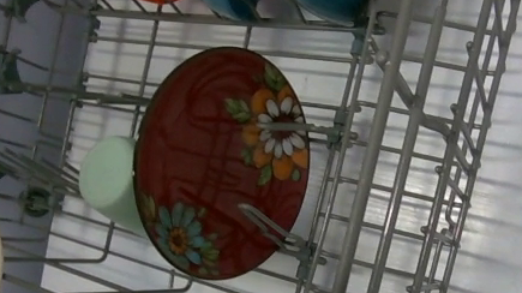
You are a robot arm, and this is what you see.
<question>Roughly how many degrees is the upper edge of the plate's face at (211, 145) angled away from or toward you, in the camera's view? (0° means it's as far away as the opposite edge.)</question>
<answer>3 degrees toward me.</answer>
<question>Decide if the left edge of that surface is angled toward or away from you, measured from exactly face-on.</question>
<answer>Toward me.</answer>
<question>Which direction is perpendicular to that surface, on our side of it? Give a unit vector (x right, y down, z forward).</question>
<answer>(0.70, 0.04, -0.71)</answer>
